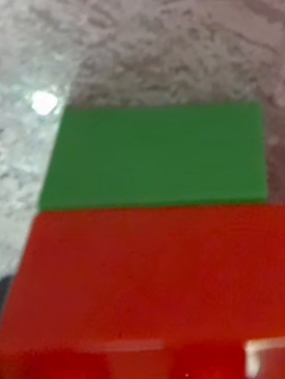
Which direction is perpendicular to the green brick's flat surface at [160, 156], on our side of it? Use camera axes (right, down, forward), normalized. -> (-0.09, -0.67, -0.74)
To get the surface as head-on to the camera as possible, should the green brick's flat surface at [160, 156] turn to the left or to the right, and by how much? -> turn it 6° to the right
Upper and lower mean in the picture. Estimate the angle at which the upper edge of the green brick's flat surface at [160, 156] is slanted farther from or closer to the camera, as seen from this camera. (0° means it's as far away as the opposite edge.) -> 44° farther from the camera
